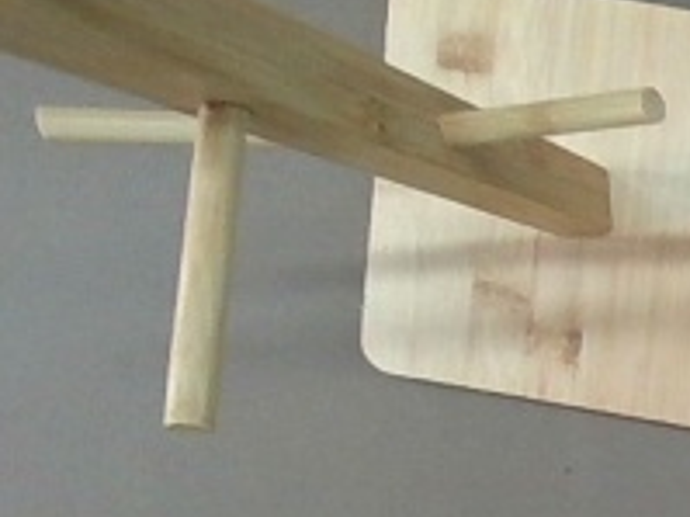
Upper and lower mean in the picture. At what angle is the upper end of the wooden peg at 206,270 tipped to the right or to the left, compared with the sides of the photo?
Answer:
6° right
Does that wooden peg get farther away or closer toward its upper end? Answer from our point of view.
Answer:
farther away
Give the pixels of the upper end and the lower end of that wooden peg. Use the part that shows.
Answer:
224,103 and 188,431
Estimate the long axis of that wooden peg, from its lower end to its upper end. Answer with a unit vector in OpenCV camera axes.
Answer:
(0.14, -0.93, 0.34)
